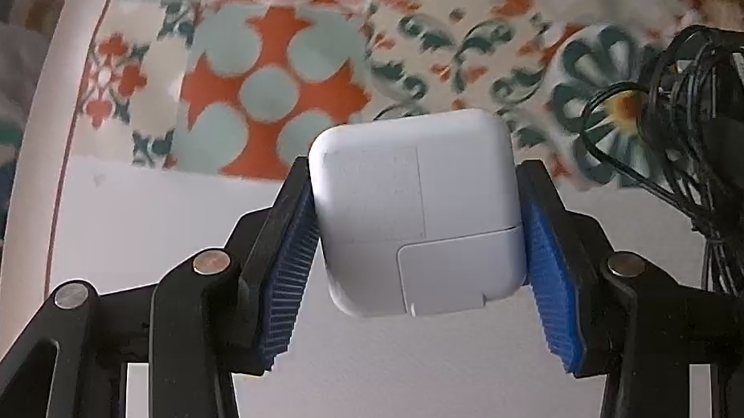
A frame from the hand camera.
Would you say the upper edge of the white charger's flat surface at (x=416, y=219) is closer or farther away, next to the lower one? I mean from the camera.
Closer.

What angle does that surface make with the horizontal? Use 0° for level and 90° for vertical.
19 degrees.

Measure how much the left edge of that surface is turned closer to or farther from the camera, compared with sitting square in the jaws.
0 degrees.

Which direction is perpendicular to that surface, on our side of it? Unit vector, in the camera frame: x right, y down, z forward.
x=-0.07, y=0.16, z=-0.98

